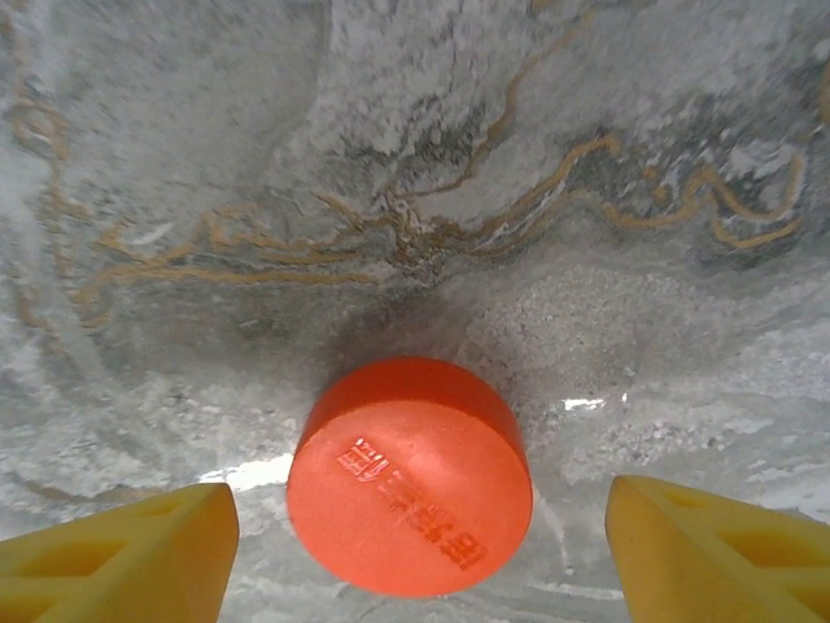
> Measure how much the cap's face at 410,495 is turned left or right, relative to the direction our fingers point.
Left by 1°.
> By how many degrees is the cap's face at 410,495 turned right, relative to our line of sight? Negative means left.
-2
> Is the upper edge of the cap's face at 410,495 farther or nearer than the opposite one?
Nearer.
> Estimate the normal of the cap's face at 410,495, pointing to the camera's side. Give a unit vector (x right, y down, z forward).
x=-0.02, y=0.34, z=-0.94
